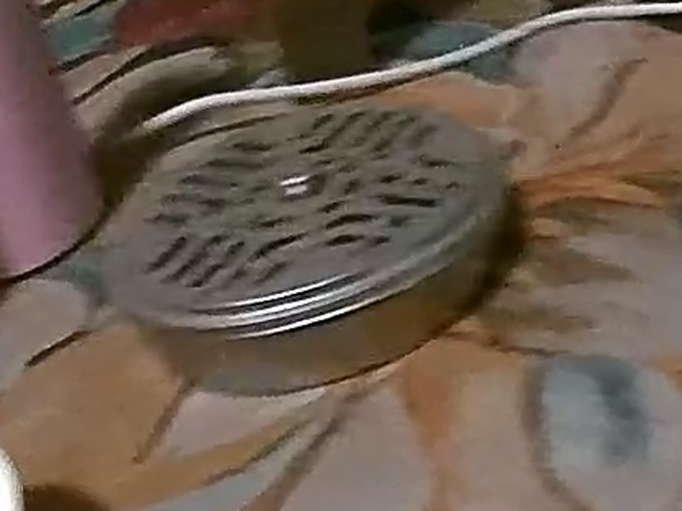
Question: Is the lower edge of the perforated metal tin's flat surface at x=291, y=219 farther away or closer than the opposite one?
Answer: closer

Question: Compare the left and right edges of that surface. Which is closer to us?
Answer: the right edge

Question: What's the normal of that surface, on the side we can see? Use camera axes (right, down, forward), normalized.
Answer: [-0.20, -0.80, -0.56]

